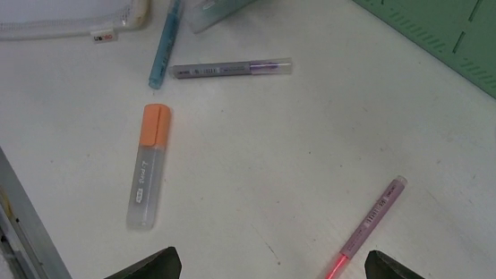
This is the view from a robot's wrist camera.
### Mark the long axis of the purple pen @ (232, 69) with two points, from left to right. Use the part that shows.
(169, 73) and (292, 65)

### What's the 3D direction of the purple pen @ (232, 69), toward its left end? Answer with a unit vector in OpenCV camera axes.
x=-0.98, y=0.05, z=0.19

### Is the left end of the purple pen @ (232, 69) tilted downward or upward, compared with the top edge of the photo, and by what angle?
downward by 4 deg

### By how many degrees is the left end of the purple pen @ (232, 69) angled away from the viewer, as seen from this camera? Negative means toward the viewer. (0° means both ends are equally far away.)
13

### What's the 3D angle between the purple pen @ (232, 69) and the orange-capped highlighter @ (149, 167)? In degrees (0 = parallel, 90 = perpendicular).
85 deg

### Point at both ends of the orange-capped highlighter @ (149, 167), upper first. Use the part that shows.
(158, 103) and (140, 229)

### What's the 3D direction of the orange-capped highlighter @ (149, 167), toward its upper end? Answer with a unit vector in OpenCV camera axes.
x=0.11, y=-0.93, z=0.36

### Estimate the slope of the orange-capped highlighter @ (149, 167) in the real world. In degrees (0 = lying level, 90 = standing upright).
4 deg

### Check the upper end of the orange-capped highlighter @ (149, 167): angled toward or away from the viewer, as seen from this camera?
away from the viewer

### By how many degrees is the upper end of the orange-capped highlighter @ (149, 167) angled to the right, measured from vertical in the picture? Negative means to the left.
8

